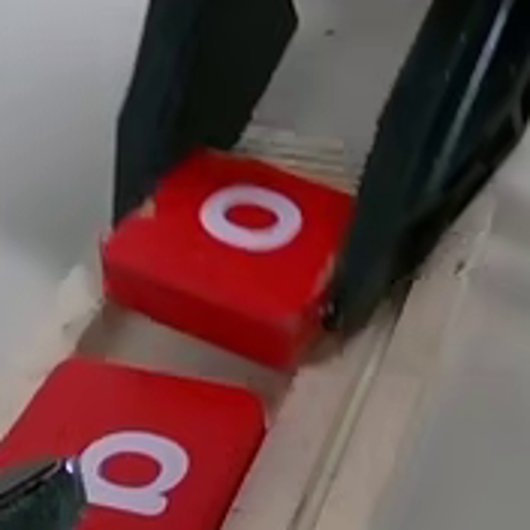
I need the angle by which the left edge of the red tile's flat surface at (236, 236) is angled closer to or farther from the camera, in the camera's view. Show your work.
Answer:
Normal (right, down, forward): x=-0.02, y=-0.71, z=-0.70
Result: 3 deg farther from the camera
